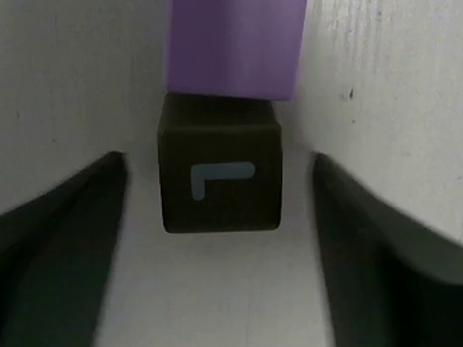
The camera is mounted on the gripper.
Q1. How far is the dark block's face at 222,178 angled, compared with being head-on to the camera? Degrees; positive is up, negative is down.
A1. -27

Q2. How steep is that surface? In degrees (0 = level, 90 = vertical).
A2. 1 degree

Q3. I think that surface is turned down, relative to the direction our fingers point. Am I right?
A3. no

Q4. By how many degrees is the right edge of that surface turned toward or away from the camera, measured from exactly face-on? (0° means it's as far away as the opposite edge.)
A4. 2 degrees away from the camera

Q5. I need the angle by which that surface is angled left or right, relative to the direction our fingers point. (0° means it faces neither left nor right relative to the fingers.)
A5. 4 degrees right

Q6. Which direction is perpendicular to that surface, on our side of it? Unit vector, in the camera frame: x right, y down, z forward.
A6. (0.05, 0.44, -0.90)

